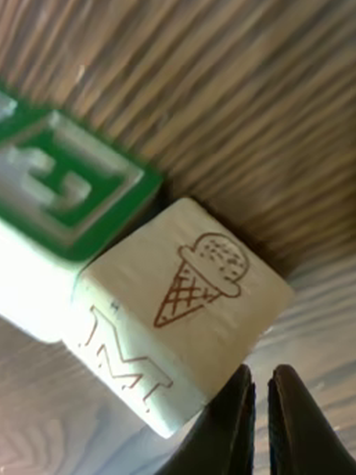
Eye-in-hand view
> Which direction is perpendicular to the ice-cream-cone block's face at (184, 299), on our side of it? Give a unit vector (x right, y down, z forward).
[0.28, -0.49, -0.83]
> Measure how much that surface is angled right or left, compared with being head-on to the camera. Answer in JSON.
{"direction": "right", "degrees": 18}
